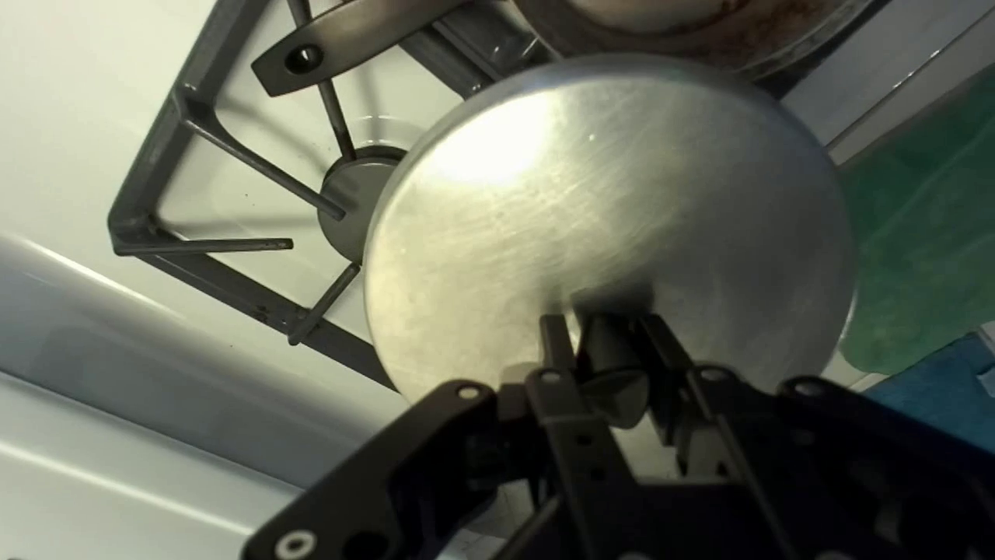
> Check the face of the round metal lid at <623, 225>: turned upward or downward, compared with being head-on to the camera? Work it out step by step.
Normal (right, down, forward): (-0.02, 0.52, -0.85)
Result: down
